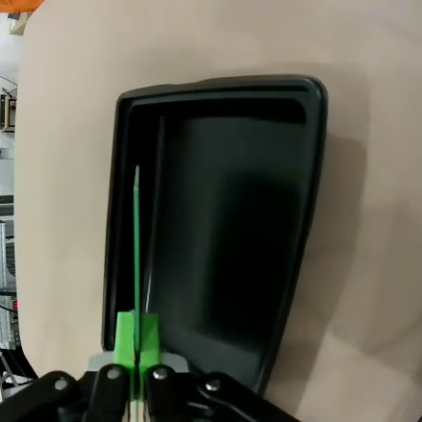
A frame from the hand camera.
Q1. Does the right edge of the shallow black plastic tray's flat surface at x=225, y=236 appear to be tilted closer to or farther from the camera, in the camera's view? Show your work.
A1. Normal (right, down, forward): x=-0.68, y=0.03, z=-0.73
Result: Closer to the camera

